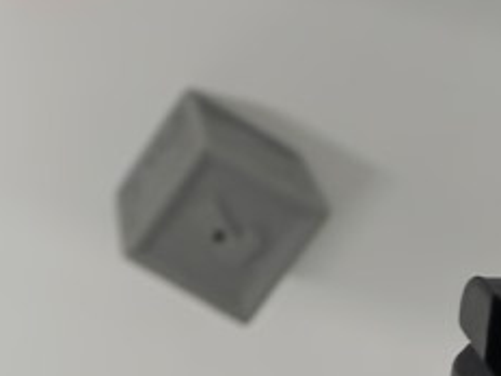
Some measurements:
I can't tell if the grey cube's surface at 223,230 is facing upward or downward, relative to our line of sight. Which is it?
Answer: Down.
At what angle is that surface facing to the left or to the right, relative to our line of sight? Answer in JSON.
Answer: {"direction": "right", "degrees": 8}
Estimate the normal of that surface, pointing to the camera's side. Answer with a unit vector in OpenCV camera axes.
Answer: x=0.16, y=0.36, z=-0.92
